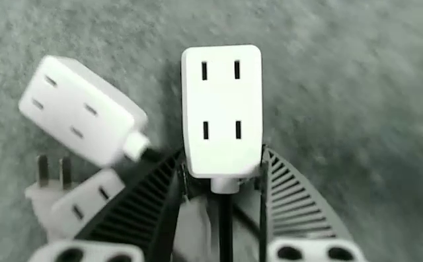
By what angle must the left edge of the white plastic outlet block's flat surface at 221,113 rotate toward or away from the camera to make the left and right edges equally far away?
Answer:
turn it 3° toward the camera
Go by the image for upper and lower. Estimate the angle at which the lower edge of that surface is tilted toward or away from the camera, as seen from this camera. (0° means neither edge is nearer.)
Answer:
5° away
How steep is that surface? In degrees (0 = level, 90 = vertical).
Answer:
7°
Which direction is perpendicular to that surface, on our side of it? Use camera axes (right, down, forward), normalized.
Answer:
[-0.09, 0.14, -0.99]
